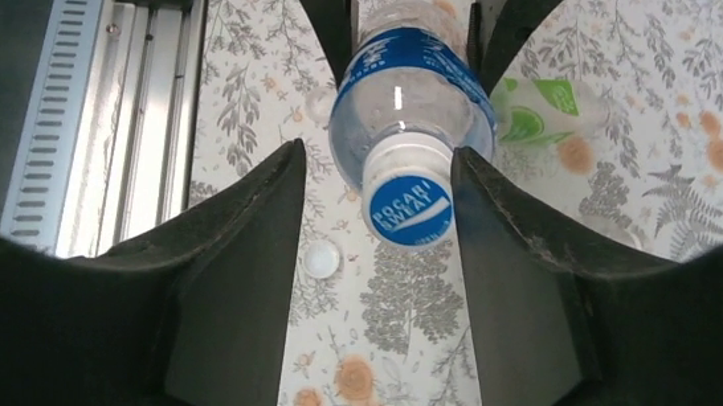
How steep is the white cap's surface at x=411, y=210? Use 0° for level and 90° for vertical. 46°
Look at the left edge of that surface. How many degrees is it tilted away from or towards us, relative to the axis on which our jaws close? away from us by 2°
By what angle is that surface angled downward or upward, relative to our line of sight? downward by 31°
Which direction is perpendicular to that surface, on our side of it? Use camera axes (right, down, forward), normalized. [-0.08, 0.51, -0.86]
